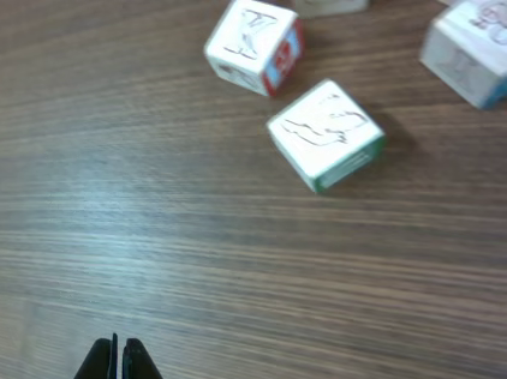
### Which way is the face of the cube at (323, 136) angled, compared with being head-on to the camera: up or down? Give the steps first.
Normal (right, down, forward): [-0.21, -0.18, -0.96]
Result: up

